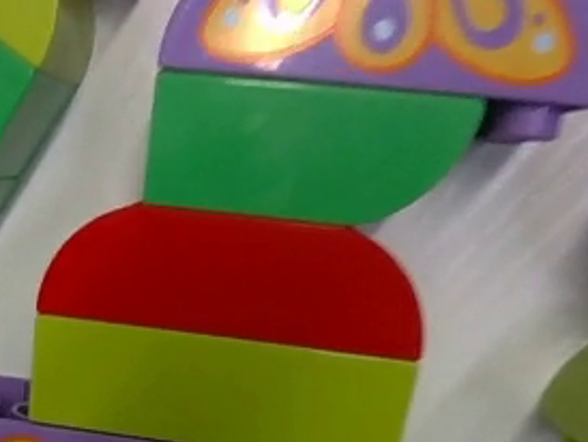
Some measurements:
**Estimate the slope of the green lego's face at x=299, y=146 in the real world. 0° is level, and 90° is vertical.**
4°

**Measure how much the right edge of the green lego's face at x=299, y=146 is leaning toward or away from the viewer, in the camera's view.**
2° away

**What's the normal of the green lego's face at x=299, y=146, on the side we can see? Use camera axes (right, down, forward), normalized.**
x=0.04, y=0.13, z=-0.99

